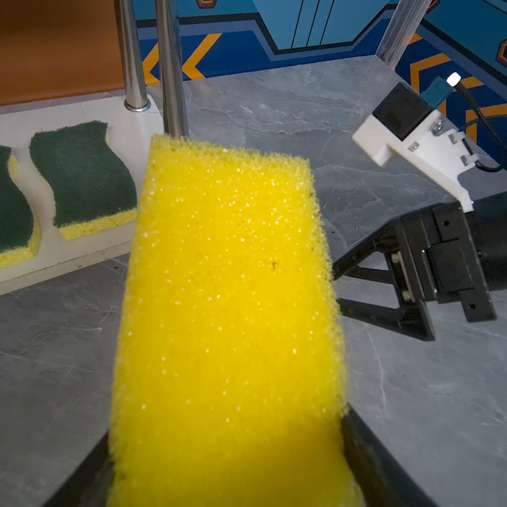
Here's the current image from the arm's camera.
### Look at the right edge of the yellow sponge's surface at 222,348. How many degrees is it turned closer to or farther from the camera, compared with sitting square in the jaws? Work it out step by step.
Normal (right, down, forward): [0.22, -0.47, -0.86]
Line between the fingertips: [1.00, 0.00, 0.06]
Result: farther by 10°

